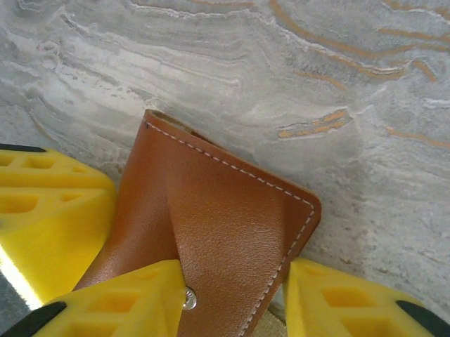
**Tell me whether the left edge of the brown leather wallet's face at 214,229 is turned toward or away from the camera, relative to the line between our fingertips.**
away from the camera

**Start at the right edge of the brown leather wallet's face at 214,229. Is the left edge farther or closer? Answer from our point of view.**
farther

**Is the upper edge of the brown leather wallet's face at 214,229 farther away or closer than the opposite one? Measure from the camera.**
closer

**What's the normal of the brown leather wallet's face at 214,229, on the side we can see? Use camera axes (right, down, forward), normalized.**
[-0.19, 0.08, -0.98]

